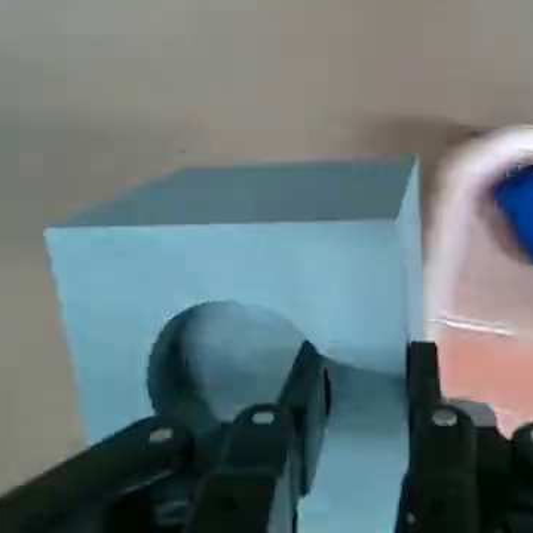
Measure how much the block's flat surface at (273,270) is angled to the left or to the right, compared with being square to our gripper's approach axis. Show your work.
Normal (right, down, forward): (-0.31, 0.34, -0.89)
Fingers: (0.24, -0.26, 0.94)
Result: 4 deg to the left
